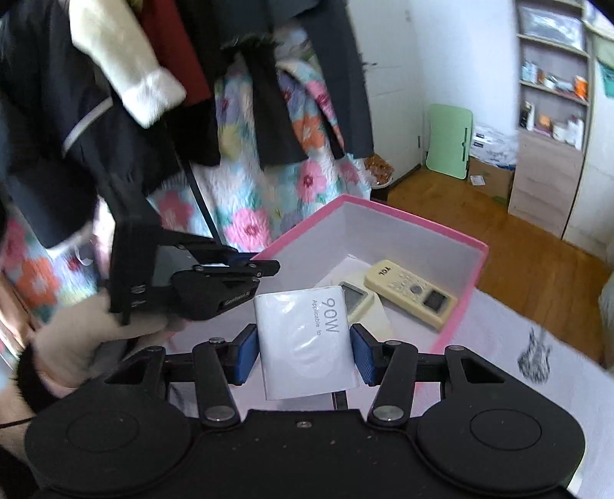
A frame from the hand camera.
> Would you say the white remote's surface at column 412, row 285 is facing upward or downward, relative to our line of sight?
up
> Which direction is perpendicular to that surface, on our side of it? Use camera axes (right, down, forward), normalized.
(-0.06, -0.74, -0.66)
